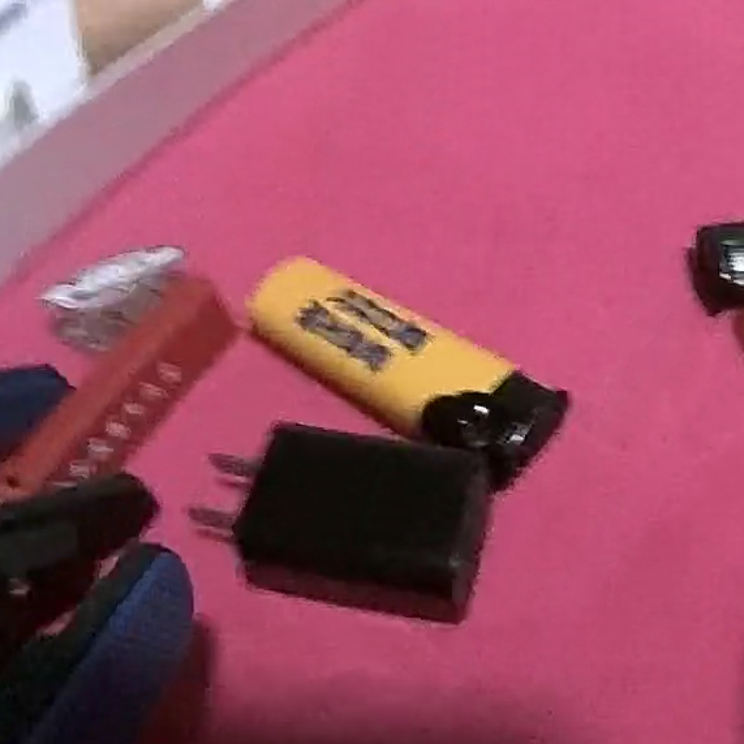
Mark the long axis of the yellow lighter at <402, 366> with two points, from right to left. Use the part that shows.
<547, 447> and <258, 282>
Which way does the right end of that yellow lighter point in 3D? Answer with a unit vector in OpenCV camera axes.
x=0.72, y=0.42, z=-0.55
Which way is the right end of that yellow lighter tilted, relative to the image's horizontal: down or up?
down
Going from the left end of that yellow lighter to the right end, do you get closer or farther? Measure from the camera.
closer
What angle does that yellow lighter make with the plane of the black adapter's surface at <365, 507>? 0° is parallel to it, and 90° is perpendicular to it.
2°
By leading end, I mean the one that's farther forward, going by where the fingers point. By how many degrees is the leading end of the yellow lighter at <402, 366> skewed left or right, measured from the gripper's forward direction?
57° left
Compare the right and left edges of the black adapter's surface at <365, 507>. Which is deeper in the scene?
left
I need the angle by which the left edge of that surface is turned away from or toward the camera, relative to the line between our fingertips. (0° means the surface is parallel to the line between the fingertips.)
3° away
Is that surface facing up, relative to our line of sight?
yes
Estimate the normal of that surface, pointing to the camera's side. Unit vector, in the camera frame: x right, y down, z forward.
x=-0.19, y=-0.61, z=-0.77
